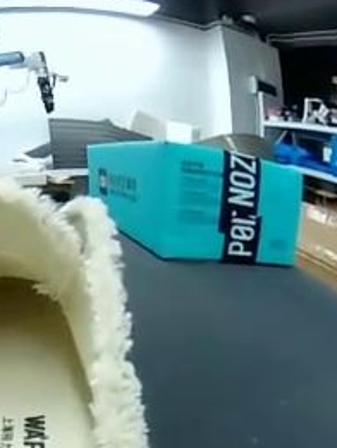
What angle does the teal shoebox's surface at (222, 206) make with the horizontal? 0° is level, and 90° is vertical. 89 degrees.
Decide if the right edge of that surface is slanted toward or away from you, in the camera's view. Away.
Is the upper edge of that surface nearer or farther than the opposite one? Nearer.
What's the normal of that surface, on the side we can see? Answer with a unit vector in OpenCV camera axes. x=0.43, y=0.21, z=-0.88
